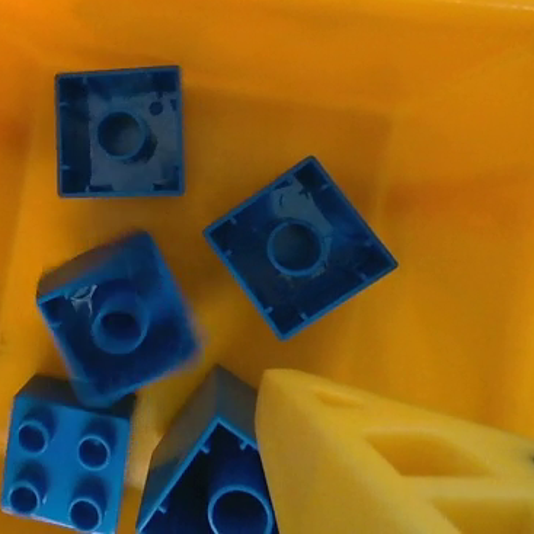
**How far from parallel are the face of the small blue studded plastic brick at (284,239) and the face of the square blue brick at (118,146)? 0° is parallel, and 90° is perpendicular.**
4°

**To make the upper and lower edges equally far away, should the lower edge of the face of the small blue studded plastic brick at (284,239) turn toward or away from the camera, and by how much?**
Turn it 6° toward the camera

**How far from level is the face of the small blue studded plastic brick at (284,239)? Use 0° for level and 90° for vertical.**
6°

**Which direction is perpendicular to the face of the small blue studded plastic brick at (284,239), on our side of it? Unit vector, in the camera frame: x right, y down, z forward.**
(0.01, 0.16, -0.99)

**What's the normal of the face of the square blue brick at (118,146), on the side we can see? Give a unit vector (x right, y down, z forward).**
(0.09, 0.18, -0.98)

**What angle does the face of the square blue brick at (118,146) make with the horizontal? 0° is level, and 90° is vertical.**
5°

